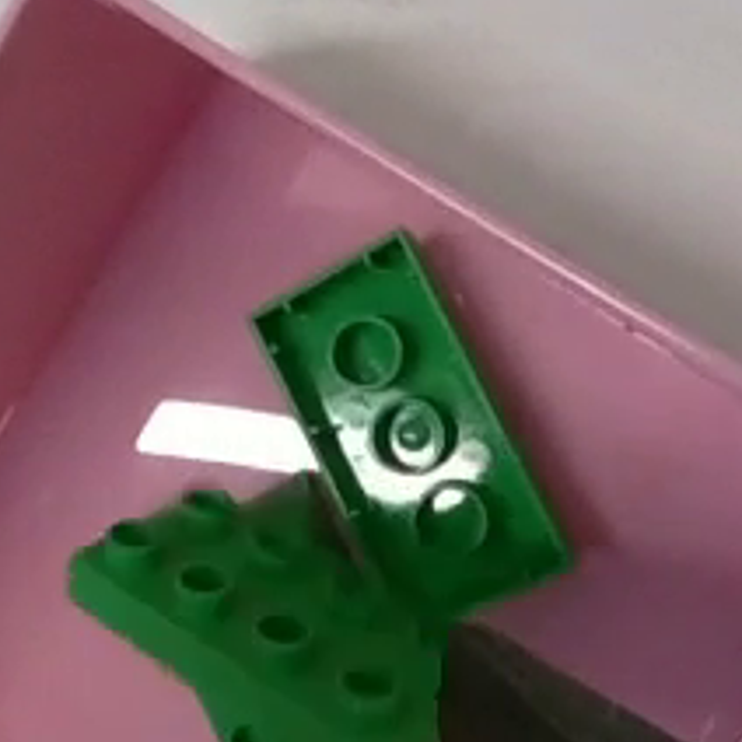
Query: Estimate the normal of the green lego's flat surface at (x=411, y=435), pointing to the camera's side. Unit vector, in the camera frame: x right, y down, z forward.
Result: x=-0.22, y=-0.04, z=-0.97
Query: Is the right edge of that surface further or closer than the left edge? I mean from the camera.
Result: Closer
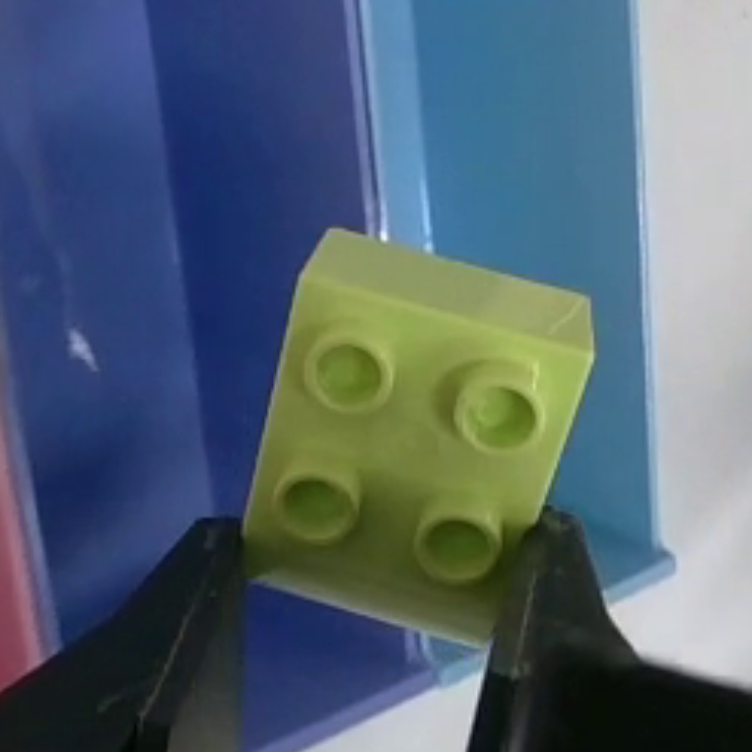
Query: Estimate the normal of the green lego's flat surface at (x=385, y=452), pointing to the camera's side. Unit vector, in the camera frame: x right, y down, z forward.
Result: x=-0.16, y=0.26, z=-0.95
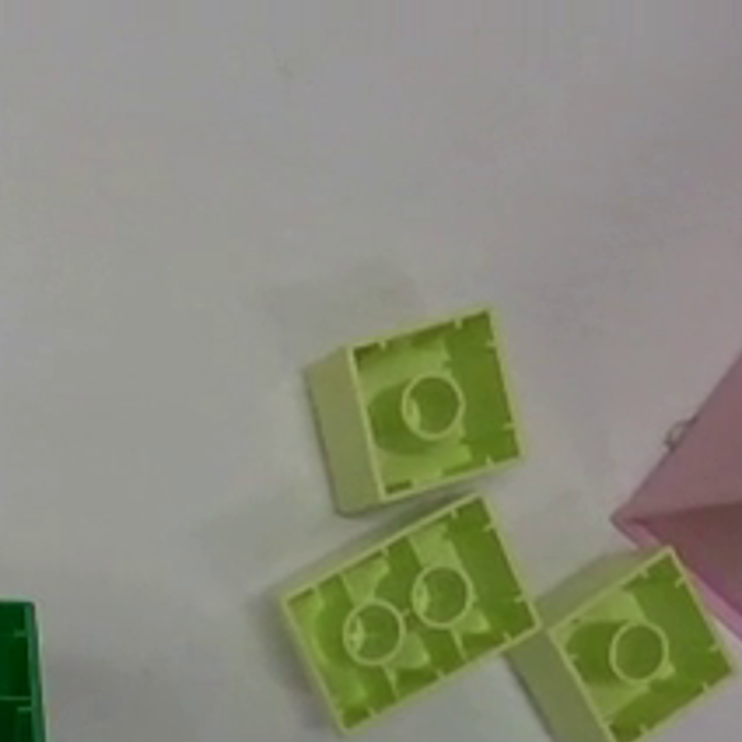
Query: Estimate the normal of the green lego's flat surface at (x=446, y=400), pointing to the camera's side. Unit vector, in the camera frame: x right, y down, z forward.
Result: x=0.35, y=-0.21, z=-0.91
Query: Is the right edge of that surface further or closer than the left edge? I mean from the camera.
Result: Further
